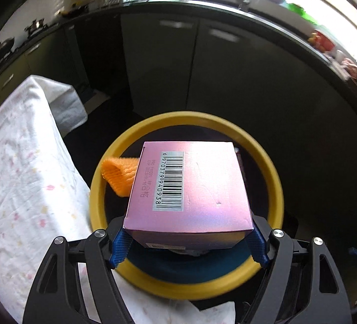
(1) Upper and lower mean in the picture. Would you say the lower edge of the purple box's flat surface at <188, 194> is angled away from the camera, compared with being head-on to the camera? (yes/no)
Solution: No
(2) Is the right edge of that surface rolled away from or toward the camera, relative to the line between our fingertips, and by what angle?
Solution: Toward by 3°
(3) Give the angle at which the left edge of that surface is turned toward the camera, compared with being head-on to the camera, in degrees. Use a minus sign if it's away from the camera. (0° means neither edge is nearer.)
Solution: -2
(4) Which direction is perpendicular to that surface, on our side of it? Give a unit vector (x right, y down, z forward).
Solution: x=-0.08, y=-0.67, z=-0.73
